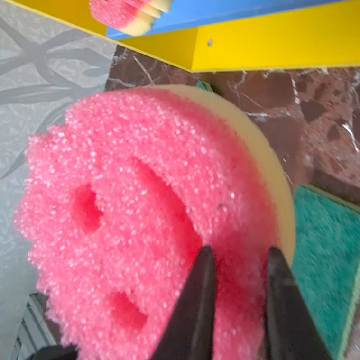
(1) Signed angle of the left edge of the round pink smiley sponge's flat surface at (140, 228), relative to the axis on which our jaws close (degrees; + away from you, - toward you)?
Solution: 29
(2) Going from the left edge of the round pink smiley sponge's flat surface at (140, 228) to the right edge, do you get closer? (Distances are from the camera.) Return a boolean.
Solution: True
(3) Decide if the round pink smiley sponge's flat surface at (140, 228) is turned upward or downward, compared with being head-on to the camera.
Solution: Down
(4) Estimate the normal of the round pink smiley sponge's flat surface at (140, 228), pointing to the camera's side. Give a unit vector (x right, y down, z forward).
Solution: [-0.61, 0.29, -0.74]
